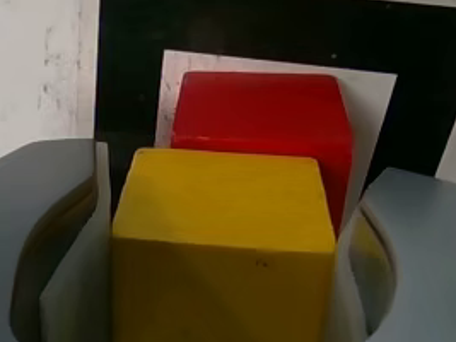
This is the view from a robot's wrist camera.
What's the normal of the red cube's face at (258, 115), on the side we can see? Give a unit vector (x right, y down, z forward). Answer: [0.07, -0.87, -0.48]
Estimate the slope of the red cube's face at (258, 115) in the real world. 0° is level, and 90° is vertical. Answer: 90°
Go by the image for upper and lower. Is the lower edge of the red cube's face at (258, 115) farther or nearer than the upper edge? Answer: Nearer
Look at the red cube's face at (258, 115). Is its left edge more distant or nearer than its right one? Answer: Nearer
